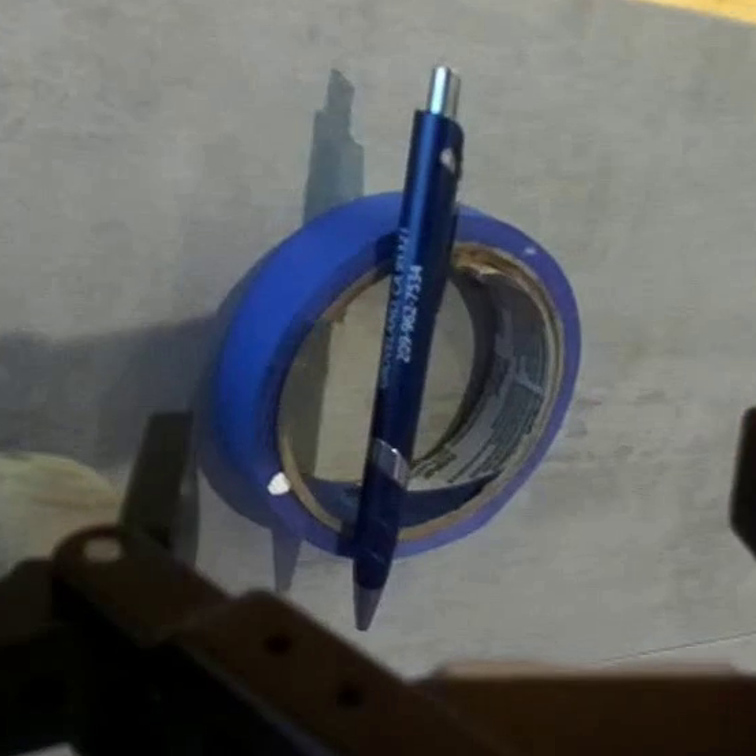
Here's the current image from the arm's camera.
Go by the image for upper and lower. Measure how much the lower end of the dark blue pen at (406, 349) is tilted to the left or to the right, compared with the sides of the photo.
9 deg left
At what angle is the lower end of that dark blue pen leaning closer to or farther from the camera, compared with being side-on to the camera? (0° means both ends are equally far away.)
22 deg farther
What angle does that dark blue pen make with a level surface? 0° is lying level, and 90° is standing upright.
2 deg
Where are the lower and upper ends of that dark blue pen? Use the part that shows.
(363, 629) and (449, 68)
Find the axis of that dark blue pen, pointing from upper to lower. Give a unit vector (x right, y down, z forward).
[-0.13, 0.92, 0.37]
